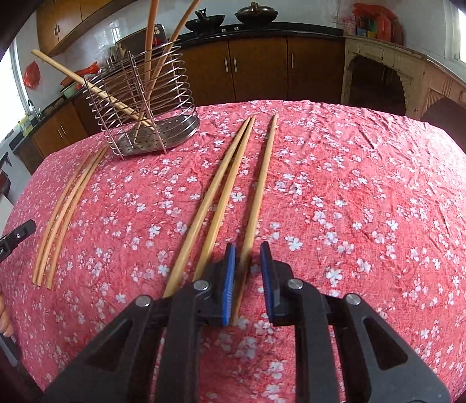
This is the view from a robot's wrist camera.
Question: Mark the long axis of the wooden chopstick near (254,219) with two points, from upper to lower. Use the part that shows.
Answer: (276,113) and (229,324)

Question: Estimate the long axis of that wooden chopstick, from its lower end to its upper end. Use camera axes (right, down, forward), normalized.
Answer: x=0.24, y=-0.77, z=0.59

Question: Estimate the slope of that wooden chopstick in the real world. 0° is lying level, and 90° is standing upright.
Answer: 1°

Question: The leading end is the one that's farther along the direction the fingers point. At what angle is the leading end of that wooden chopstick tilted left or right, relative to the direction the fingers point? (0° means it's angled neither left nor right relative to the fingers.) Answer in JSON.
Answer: {"direction": "right", "degrees": 15}

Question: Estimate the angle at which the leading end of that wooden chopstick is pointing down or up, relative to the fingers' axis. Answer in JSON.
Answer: {"direction": "up", "degrees": 38}

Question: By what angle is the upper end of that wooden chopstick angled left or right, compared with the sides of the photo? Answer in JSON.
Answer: {"direction": "right", "degrees": 12}

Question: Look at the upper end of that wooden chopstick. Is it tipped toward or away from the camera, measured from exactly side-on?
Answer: away

